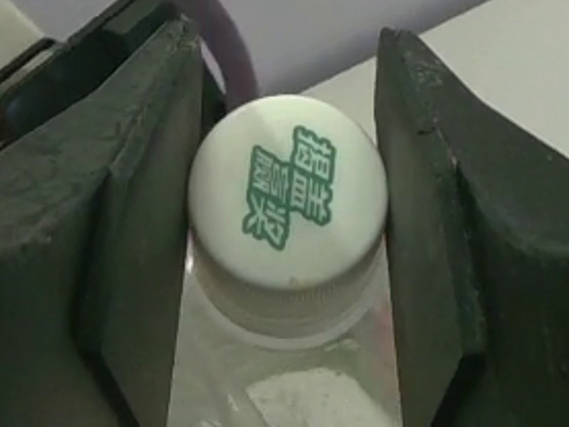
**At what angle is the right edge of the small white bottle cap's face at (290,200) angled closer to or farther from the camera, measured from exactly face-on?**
1 degree closer

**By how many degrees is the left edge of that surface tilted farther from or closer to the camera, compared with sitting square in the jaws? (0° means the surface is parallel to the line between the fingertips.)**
1 degree farther

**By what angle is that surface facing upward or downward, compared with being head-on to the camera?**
19 degrees up

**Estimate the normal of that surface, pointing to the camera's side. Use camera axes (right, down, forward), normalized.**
[-0.03, -0.31, -0.95]

